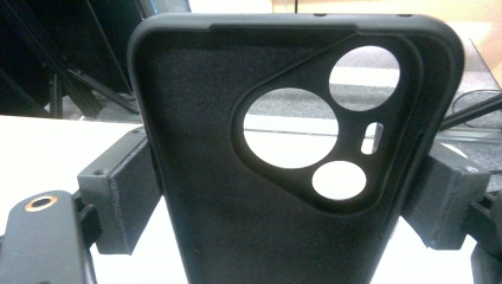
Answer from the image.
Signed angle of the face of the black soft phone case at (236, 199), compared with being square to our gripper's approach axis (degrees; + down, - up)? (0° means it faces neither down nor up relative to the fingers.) 9
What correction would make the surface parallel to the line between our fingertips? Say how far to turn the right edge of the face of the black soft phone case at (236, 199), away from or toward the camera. Turn it away from the camera by 4°.
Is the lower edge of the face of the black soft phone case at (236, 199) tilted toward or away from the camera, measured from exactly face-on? Away from the camera.
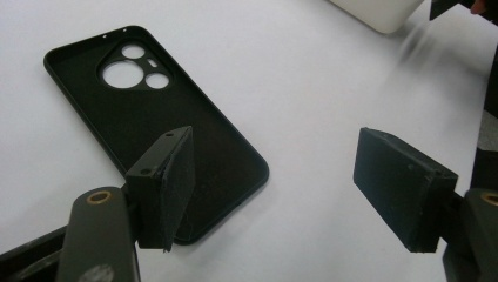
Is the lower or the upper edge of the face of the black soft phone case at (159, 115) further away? The upper edge.
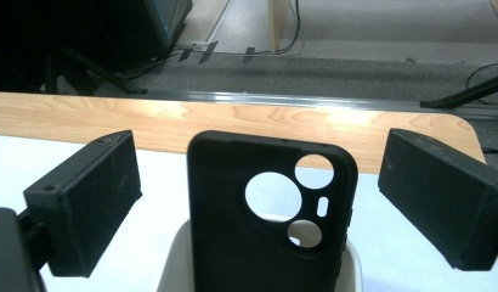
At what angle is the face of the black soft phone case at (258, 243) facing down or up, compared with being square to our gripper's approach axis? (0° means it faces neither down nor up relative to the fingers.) Down by 3°.
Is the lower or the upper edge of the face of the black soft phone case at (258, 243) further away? The lower edge.
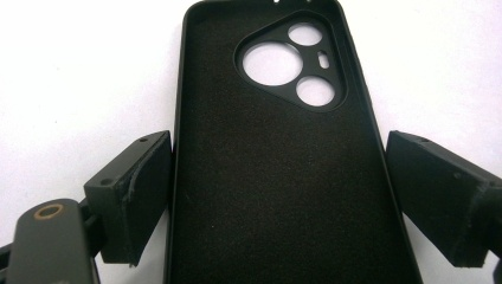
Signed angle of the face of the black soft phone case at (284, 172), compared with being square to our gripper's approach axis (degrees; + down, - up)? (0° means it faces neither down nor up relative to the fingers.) -45
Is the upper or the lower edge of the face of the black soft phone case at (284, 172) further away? The upper edge.
